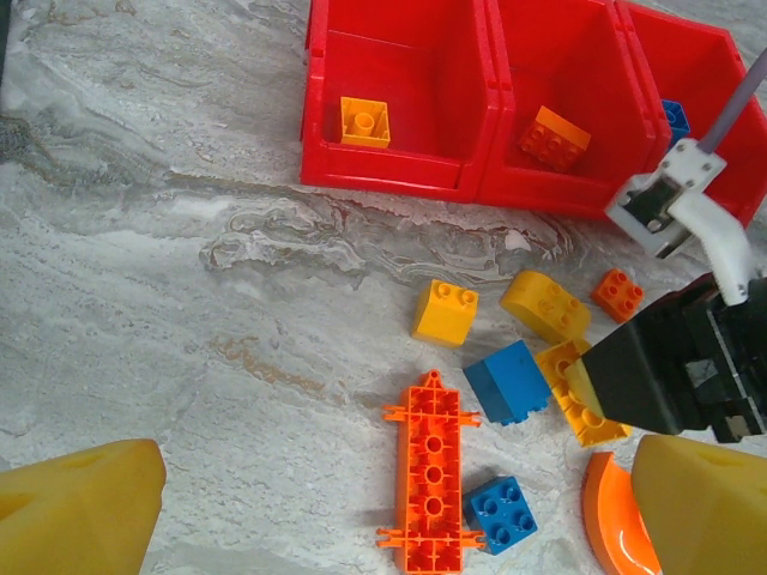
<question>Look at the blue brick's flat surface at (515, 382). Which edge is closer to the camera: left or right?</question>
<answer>Left.</answer>
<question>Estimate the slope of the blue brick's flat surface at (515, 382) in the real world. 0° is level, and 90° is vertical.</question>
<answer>2°.</answer>
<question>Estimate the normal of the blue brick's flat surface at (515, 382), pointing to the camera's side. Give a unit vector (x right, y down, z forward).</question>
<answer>(0.22, -0.35, -0.91)</answer>
